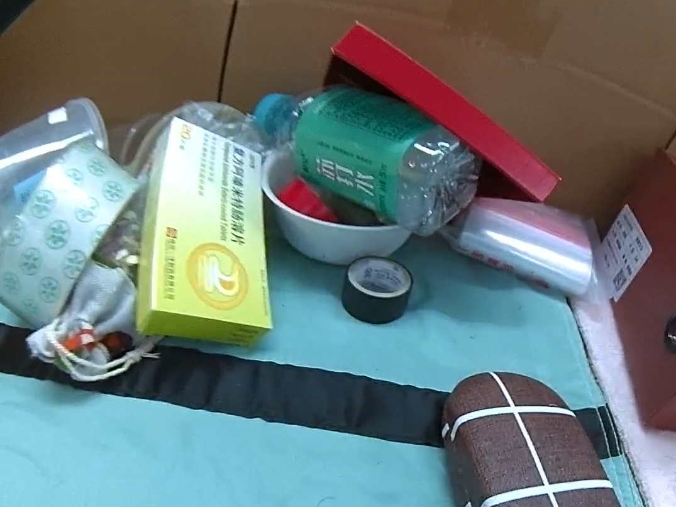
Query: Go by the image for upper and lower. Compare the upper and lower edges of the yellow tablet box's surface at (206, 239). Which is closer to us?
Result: lower
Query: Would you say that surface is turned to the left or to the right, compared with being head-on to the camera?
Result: right
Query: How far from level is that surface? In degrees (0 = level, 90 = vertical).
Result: 37°
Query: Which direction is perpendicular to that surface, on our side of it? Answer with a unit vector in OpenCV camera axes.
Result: [0.67, -0.49, -0.56]
